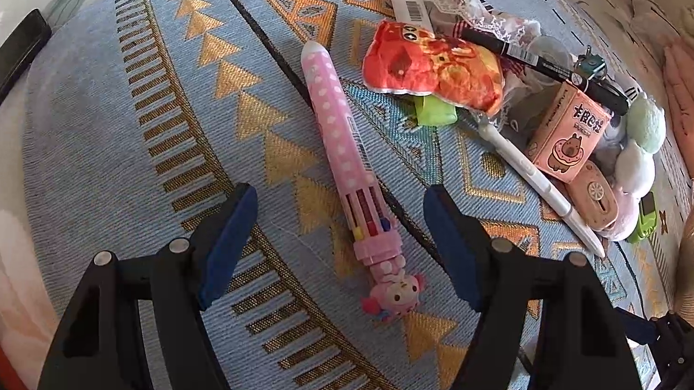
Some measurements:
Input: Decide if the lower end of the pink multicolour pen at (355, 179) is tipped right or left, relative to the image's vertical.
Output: Right
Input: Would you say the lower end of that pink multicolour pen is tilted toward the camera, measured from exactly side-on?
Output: Yes
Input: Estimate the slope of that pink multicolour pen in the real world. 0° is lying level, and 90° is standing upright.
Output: 0 deg
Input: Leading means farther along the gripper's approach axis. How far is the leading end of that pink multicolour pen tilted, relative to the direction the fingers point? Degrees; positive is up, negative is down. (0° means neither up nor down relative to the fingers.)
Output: 46
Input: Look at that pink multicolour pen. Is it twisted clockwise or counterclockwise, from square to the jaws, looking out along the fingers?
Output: Counterclockwise
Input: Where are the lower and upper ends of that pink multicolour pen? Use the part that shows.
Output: (402, 315) and (309, 41)
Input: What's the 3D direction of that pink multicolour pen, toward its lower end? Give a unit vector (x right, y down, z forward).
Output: [0.30, 0.93, -0.19]
